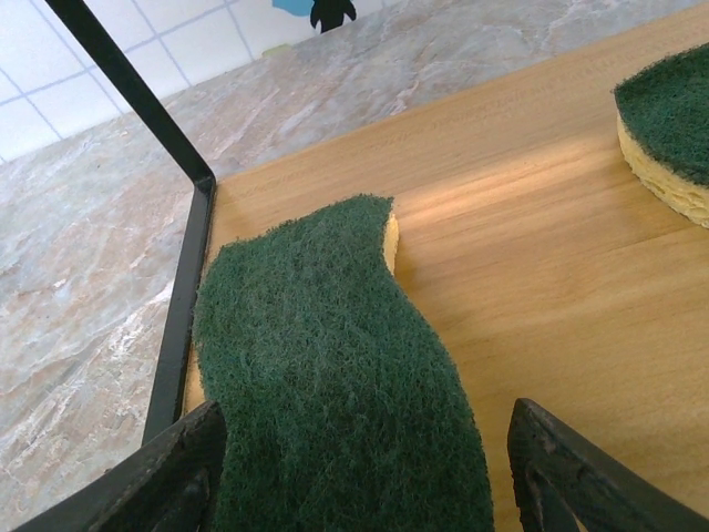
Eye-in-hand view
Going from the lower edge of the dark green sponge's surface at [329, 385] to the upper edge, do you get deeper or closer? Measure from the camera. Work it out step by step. Normal (right, down, forward): (-0.32, -0.62, -0.72)
Result: deeper
